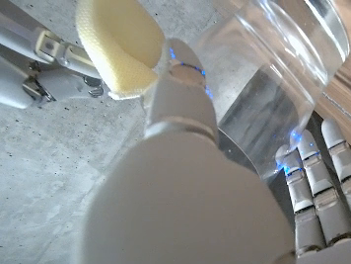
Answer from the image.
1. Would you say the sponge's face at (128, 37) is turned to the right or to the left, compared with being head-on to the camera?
Right
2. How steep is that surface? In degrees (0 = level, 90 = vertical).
48 deg
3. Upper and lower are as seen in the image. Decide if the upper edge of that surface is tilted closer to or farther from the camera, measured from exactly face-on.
Farther
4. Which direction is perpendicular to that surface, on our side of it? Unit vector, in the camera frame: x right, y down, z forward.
(0.62, -0.07, -0.78)
